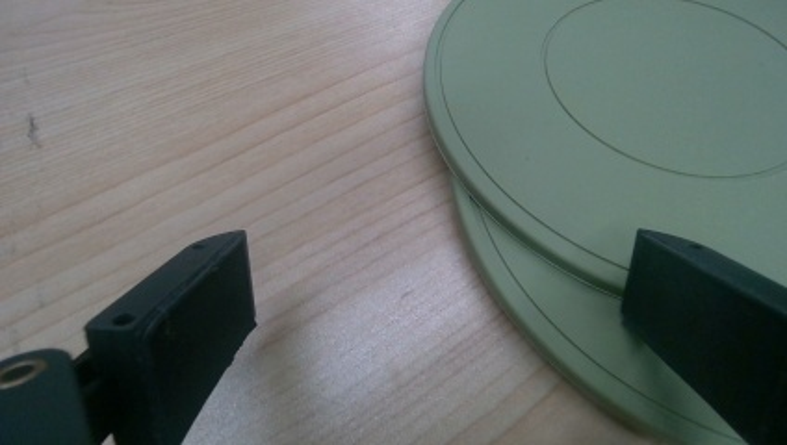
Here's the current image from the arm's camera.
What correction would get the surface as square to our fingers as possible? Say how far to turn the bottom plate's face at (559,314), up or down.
turn it down by 45 degrees
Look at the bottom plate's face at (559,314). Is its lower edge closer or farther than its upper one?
closer
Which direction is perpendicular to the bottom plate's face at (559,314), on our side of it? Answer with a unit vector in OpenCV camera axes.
x=0.02, y=-0.45, z=-0.89
